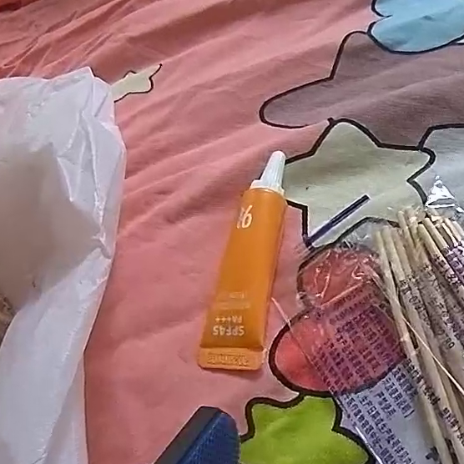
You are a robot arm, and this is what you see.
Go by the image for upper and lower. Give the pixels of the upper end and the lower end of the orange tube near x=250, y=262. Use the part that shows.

x=279, y=151 and x=227, y=374

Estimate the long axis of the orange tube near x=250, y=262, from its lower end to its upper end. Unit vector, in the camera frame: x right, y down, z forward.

(0.24, -0.89, 0.39)

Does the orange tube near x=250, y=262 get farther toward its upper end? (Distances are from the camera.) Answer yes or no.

yes

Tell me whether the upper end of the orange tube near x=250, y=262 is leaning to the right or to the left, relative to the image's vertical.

to the right

